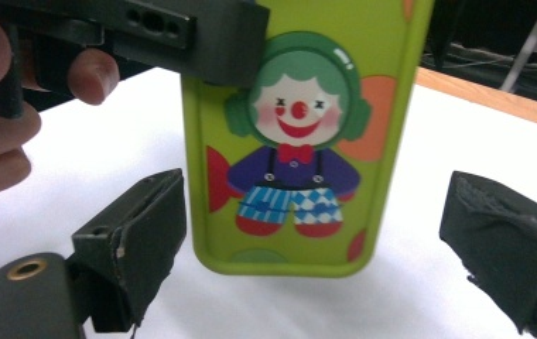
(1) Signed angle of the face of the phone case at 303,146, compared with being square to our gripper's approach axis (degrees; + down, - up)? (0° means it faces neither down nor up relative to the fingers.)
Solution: 7
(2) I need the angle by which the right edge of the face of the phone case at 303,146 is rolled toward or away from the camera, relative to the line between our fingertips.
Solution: 1° away
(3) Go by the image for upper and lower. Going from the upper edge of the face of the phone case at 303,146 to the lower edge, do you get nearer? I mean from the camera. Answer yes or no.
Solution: No
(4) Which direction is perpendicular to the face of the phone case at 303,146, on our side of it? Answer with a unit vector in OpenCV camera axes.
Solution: x=-0.02, y=0.42, z=-0.91
